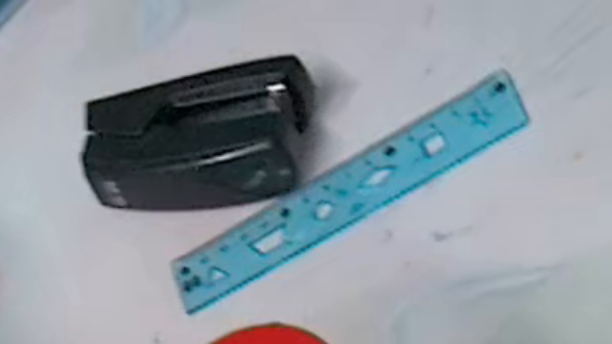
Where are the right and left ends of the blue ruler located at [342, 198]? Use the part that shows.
[523, 94] and [178, 293]
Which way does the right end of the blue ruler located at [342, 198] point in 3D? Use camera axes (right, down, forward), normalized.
(0.91, -0.40, 0.07)
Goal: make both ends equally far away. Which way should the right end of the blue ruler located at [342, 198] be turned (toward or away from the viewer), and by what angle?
turn it toward the viewer by 5 degrees
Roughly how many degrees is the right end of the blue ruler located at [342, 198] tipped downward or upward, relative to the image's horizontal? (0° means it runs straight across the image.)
upward by 30 degrees
